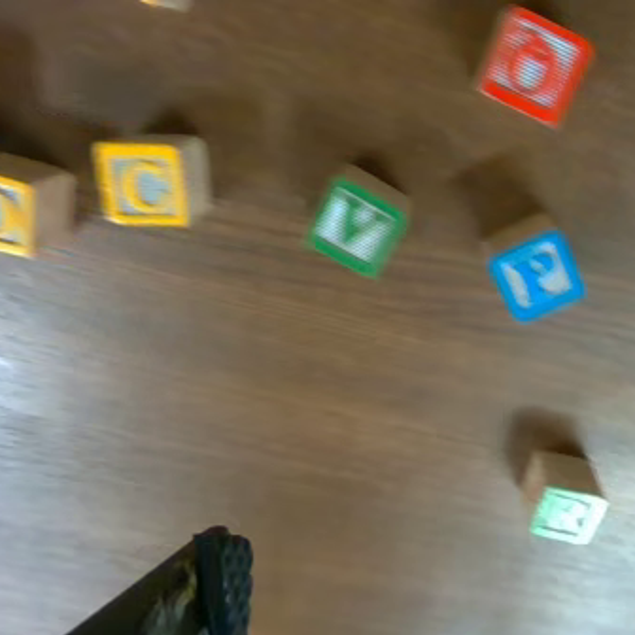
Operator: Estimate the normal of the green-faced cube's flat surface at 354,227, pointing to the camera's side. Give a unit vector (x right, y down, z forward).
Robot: [-0.17, 0.38, -0.91]
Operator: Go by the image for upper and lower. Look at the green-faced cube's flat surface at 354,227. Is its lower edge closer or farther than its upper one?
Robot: farther
